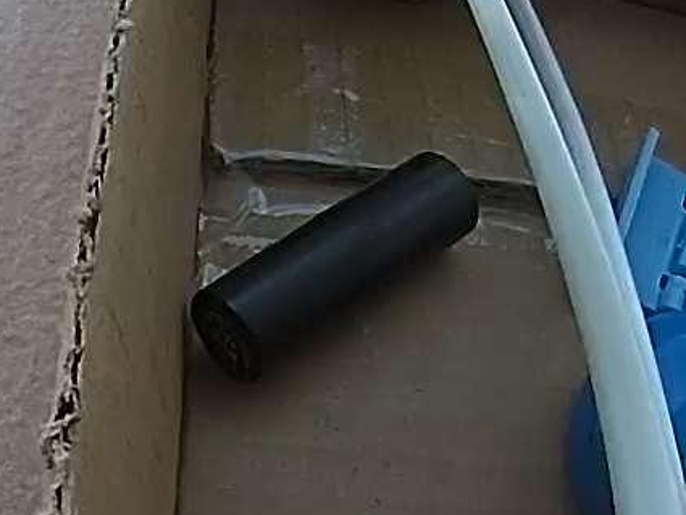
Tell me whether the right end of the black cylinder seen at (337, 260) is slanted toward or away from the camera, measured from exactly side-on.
Away
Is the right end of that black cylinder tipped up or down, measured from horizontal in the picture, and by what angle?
Up by 34 deg
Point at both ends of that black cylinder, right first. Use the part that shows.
(470, 169) and (204, 352)
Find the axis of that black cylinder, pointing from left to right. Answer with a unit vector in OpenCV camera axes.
x=0.69, y=-0.48, z=0.54
